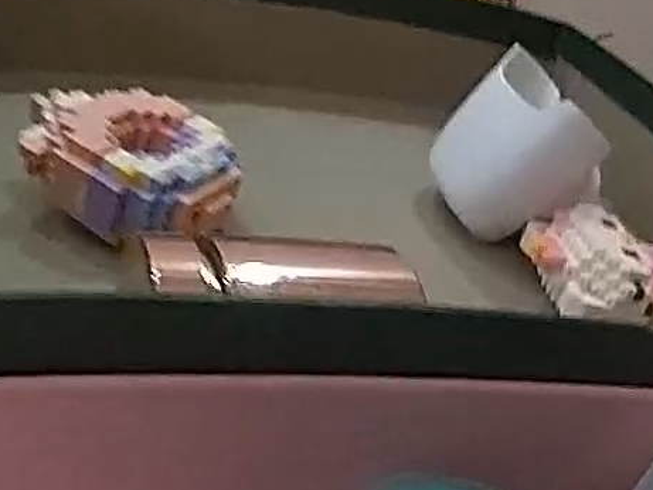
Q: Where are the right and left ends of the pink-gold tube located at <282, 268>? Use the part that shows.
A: <425, 279> and <139, 263>
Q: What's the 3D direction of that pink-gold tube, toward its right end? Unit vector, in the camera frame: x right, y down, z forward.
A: [0.92, 0.05, 0.39]
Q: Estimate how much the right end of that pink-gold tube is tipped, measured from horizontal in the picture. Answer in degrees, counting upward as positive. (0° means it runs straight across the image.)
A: -3
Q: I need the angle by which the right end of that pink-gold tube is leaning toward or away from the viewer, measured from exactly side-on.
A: away from the viewer by 20°
